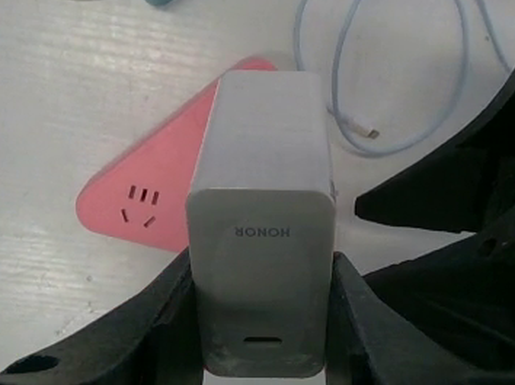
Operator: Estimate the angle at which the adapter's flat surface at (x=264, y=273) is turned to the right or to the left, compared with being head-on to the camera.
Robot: 0°
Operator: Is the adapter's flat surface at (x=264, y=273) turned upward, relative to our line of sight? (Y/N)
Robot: N
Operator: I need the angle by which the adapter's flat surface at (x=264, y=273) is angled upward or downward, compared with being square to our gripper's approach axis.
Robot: upward by 18°
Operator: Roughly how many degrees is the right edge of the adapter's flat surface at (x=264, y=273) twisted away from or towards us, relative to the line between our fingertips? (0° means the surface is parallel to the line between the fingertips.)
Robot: away from us by 3°
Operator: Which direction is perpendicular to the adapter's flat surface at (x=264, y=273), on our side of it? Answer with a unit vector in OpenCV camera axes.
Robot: (-0.01, 0.53, -0.85)
